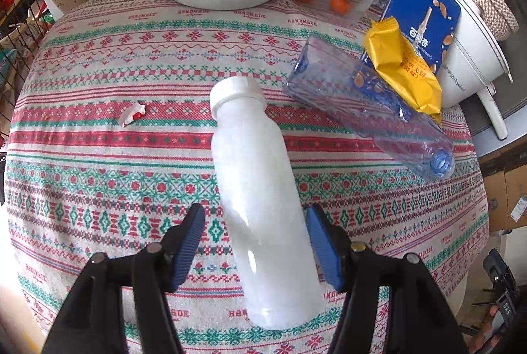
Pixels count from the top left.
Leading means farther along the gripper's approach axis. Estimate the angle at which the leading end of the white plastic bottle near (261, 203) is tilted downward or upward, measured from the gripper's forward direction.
55 deg upward
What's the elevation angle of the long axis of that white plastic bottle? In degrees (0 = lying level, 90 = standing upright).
5 deg
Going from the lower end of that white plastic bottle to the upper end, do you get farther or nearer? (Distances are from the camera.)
farther
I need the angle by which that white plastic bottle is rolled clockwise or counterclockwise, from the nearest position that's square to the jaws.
16 deg counterclockwise
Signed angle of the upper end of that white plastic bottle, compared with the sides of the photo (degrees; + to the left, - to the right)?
14
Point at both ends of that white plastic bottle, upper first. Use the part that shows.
(231, 77) and (293, 327)
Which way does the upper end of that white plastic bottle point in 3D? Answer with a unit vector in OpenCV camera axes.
[-0.24, -0.94, 0.22]
